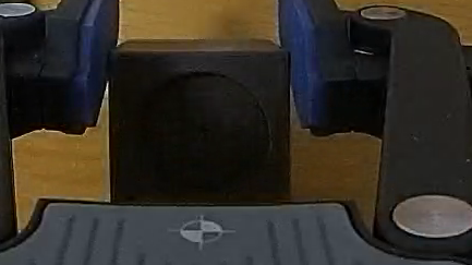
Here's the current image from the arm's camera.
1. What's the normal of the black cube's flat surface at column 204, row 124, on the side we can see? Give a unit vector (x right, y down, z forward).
[0.04, 0.29, -0.96]
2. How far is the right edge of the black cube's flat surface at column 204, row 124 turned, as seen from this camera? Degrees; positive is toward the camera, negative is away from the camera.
0
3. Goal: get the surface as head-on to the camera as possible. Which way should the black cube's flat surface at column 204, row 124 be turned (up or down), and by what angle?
Turn it up by 16°
